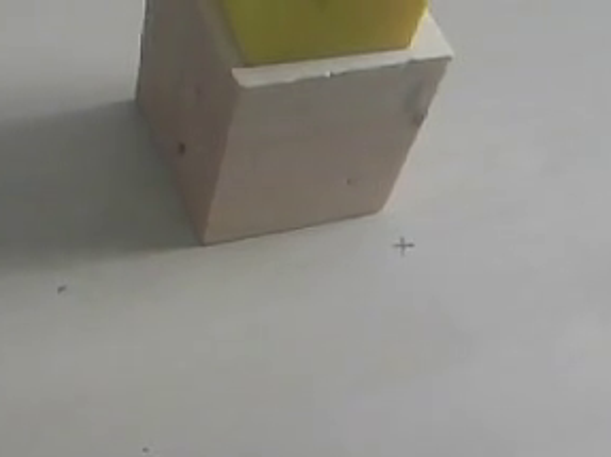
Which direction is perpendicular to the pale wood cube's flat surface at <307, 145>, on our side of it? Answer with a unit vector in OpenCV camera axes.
[0.38, 0.75, -0.55]

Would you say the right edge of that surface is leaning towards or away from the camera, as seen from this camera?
away from the camera

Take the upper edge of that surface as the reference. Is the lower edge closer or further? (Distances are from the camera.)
further

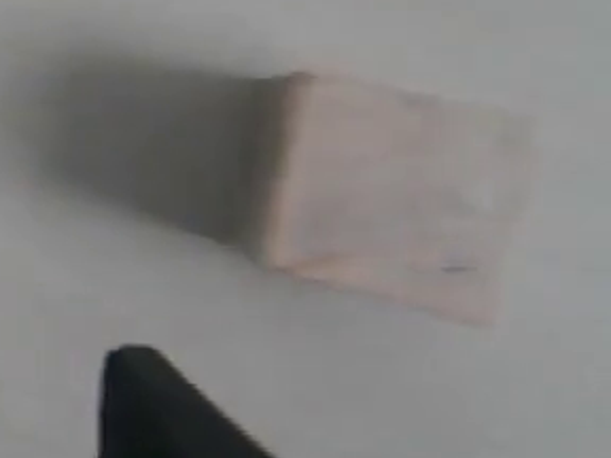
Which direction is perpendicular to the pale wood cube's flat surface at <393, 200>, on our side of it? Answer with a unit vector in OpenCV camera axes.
[0.17, 0.08, -0.98]

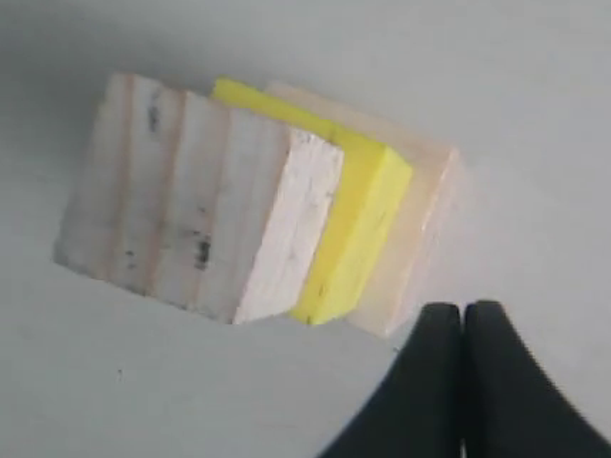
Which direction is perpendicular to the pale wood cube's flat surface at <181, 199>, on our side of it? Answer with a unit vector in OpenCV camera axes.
[-0.27, 0.04, -0.96]

